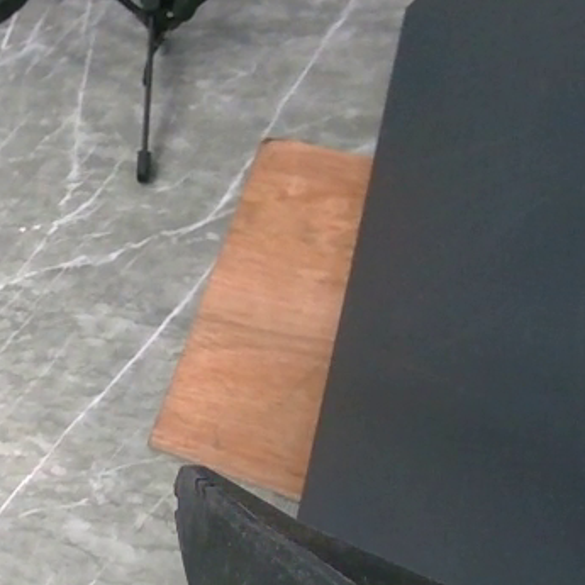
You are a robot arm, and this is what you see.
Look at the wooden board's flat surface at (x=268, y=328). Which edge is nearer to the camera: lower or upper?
lower
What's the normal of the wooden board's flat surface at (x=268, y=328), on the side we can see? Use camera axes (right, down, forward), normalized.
(0.07, -0.35, -0.94)
